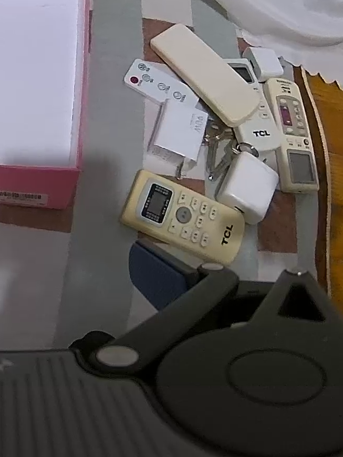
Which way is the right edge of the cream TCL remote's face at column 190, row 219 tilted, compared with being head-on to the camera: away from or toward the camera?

away

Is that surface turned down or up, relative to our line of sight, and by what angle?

up by 13 deg

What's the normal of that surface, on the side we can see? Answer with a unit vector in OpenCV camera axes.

[0.32, -0.19, -0.93]

